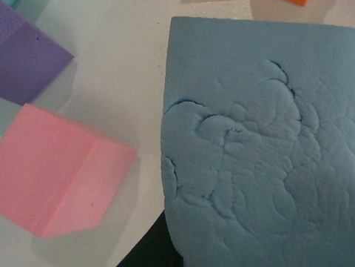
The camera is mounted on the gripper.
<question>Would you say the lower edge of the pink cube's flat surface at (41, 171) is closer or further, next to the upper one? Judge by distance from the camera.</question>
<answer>Closer</answer>
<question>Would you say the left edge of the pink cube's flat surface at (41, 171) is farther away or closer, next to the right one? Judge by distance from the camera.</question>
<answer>Farther away</answer>
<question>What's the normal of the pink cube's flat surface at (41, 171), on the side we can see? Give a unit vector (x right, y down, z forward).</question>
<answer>[-0.25, -0.20, -0.95]</answer>
